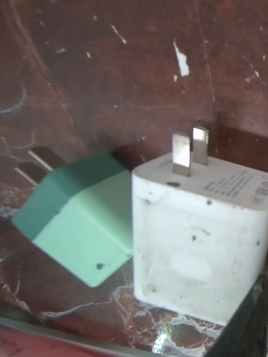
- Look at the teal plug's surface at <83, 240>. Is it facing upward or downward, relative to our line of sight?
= Down.
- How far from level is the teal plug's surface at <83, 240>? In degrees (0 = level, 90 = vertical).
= 2°.
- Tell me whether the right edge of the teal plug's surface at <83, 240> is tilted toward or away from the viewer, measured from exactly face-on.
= Toward.
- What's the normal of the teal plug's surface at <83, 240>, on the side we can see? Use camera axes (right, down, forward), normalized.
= (-0.63, 0.39, -0.67)
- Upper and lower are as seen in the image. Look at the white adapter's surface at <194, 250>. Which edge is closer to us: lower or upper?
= Upper.
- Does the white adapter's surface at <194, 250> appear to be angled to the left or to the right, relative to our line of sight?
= Left.
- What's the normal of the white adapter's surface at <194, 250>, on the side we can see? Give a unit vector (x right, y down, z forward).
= (-0.64, 0.36, -0.67)
